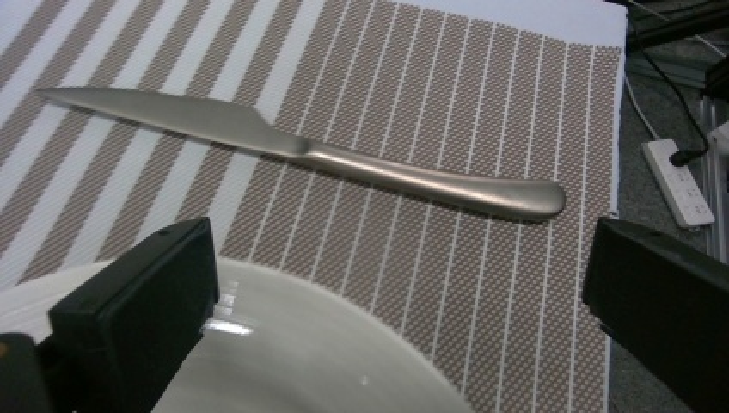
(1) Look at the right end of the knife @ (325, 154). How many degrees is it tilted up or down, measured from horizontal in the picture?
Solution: down by 16 degrees
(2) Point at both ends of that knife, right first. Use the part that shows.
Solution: (560, 220) and (42, 76)
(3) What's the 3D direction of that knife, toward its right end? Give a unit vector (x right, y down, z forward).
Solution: x=0.96, y=0.27, z=-0.06
